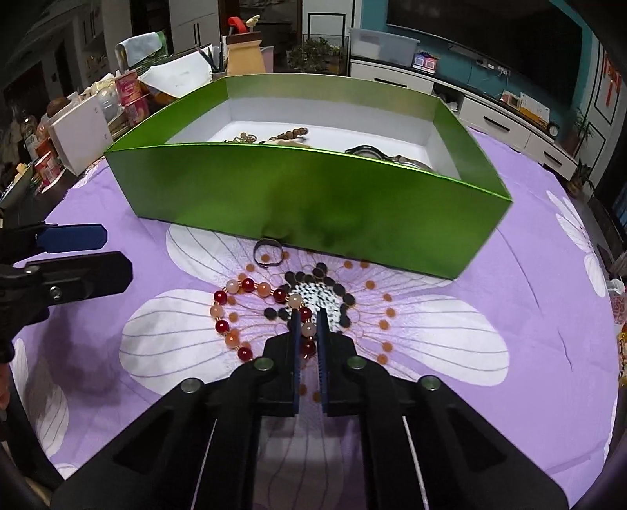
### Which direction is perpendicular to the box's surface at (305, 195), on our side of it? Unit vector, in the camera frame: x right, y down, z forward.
(-0.23, 0.78, -0.58)

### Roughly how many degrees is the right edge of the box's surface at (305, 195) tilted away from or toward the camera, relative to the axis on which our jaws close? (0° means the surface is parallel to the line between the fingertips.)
14° toward the camera.

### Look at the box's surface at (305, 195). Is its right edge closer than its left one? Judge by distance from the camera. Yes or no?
Yes.

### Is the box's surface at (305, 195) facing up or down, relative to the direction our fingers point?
Down.

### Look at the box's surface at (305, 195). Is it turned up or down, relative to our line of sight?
Down.

